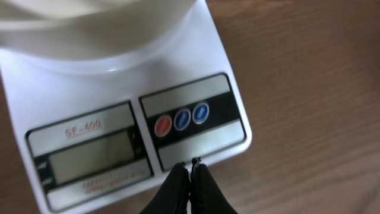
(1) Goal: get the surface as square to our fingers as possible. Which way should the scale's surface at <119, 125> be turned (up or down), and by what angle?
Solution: Turn it down by 32°.
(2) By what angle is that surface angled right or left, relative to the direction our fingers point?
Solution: Right by 11°.
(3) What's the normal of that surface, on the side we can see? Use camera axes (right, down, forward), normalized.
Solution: [0.16, -0.10, -0.98]
